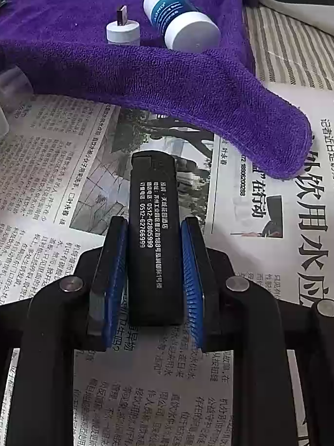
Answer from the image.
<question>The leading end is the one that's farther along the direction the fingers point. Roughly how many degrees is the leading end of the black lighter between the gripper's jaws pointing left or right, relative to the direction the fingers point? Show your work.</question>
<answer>Ends: upper (154, 150); lower (154, 326)
Axis, lower to upper (right, down, forward): [-0.02, -0.90, 0.43]
Fingers: [-0.04, -0.48, 0.88]
Result: 0°</answer>
